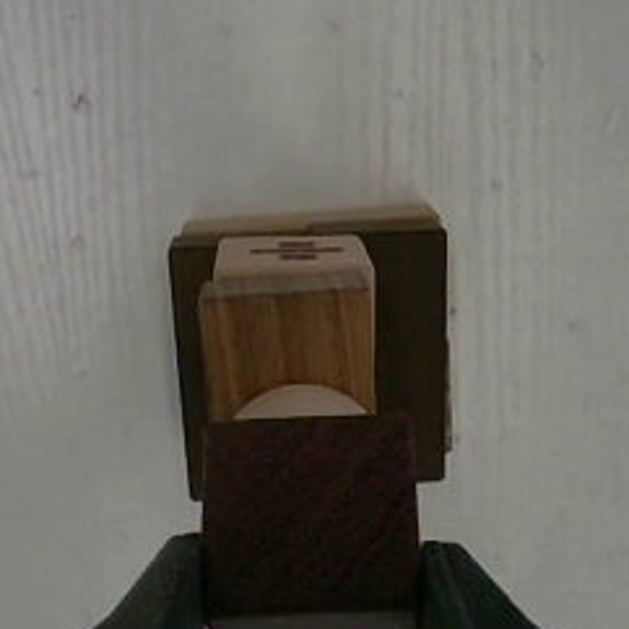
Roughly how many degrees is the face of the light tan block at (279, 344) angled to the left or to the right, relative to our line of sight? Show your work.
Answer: Normal (right, down, forward): (0.06, 0.27, -0.96)
Result: 2 degrees right
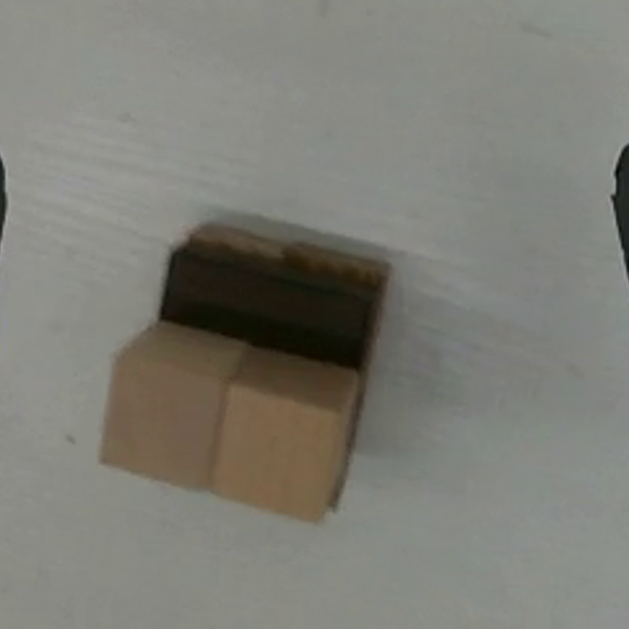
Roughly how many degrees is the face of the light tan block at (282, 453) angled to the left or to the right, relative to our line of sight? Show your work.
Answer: Normal (right, down, forward): (-0.19, 0.30, -0.93)
Result: 14 degrees left
